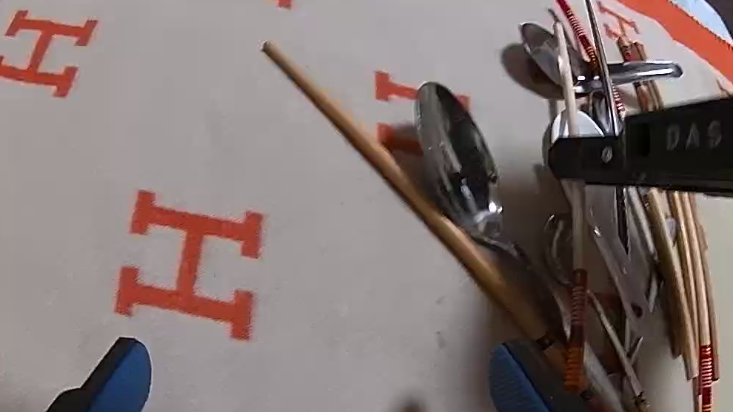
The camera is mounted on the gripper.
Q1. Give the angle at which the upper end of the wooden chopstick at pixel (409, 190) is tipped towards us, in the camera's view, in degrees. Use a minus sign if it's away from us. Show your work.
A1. Ends: upper (263, 44); lower (546, 345)
Axis, lower to upper (right, down, forward): x=-0.67, y=-0.73, z=0.14
Result: -7

